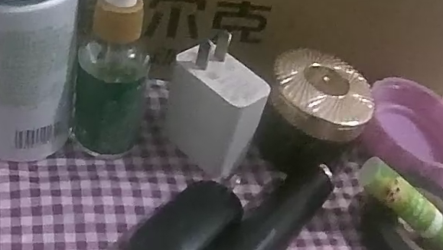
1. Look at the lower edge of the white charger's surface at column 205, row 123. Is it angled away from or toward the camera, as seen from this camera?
Away from the camera.
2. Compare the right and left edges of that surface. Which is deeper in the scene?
The left edge.
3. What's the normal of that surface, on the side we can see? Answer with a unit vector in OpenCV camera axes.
[-0.61, 0.39, -0.69]
